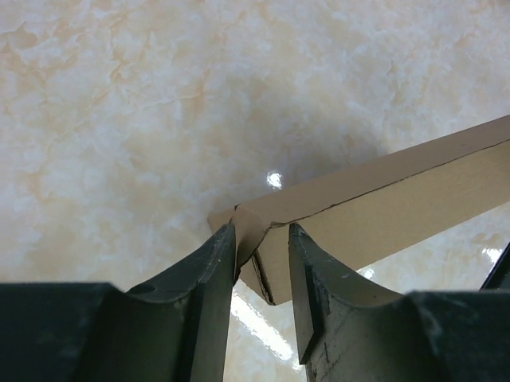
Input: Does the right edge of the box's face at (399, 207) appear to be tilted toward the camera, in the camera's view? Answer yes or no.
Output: No.
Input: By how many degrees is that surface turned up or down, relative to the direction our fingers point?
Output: Up by 37°.
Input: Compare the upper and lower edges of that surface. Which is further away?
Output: Lower.
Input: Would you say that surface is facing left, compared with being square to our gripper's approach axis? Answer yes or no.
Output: No.
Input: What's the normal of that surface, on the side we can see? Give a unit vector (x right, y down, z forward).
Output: x=0.33, y=0.21, z=-0.92
